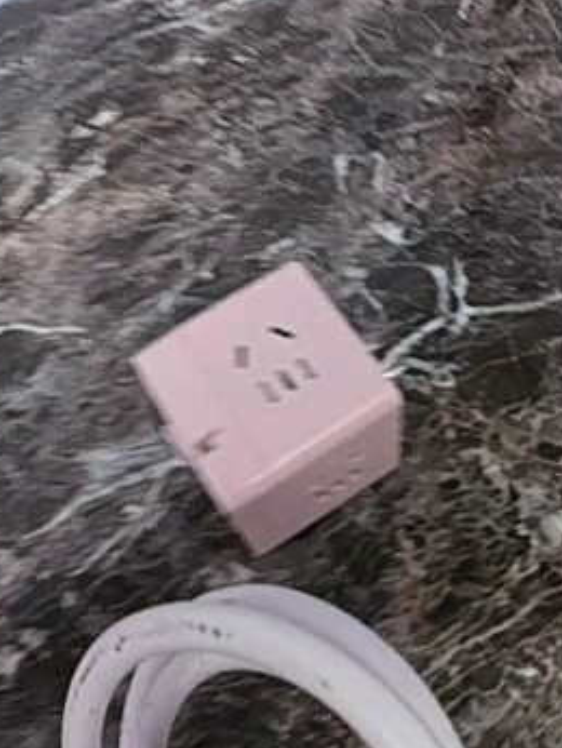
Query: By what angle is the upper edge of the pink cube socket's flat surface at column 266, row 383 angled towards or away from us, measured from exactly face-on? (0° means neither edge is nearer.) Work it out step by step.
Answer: Normal (right, down, forward): (-0.12, -0.44, -0.89)
Result: 26° away
